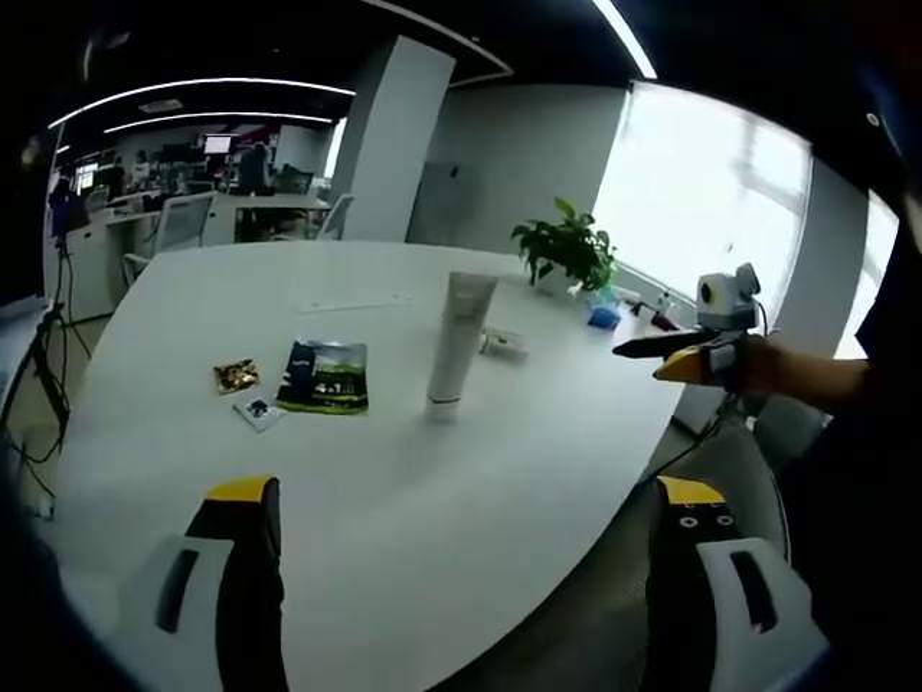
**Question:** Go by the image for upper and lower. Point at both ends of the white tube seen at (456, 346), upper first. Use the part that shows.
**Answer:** (475, 272) and (438, 420)

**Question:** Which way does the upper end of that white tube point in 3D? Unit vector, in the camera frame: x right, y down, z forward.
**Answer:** [0.23, -0.87, -0.43]

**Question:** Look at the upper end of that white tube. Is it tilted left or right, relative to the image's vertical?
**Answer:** Right.

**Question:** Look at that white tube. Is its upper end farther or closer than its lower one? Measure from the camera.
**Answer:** Closer.

